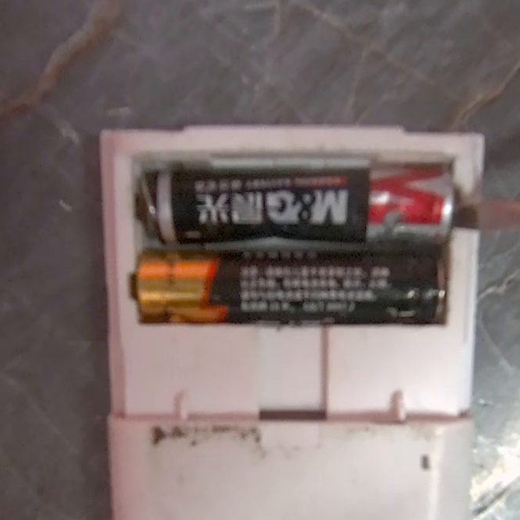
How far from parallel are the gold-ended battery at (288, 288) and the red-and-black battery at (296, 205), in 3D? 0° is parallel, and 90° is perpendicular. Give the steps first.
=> Ends: right (445, 284); left (130, 291)
Axis, left to right (right, down, forward): x=1.00, y=-0.03, z=-0.05
Other ends: right (455, 206); left (138, 204)
Other axis, left to right: x=1.00, y=0.00, z=-0.07
Result: 2 deg.
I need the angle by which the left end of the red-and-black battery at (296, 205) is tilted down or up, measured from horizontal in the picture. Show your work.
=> Ends: left (138, 204); right (455, 206)
Result: 0 deg.
